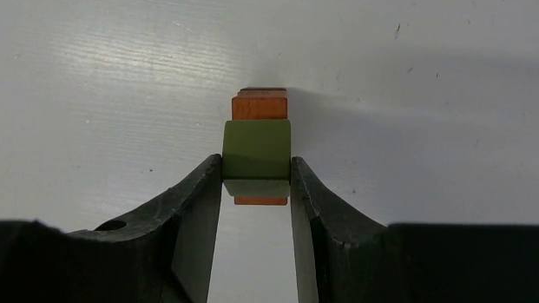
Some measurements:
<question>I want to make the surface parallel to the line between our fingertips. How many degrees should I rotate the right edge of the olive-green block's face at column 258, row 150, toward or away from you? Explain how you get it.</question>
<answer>Normal (right, down, forward): [0.02, -0.33, -0.94]
Line between the fingertips: [1.00, 0.00, -0.01]
Result: turn it 2 deg toward me</answer>
